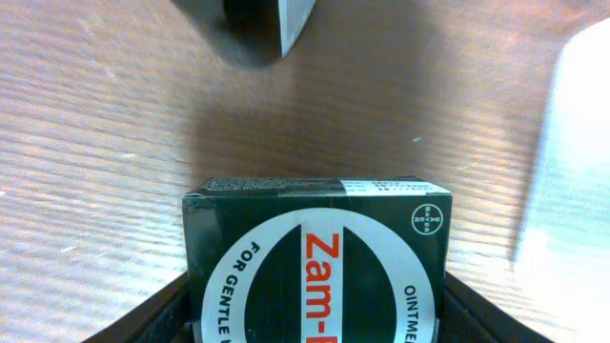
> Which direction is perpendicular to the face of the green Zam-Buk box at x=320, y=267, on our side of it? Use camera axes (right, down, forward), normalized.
(0.04, 0.13, -0.99)
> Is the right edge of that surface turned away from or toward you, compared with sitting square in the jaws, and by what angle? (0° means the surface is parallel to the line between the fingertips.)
3° away.
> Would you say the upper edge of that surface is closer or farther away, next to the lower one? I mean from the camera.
Closer.
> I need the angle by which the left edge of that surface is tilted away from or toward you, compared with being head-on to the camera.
5° toward.
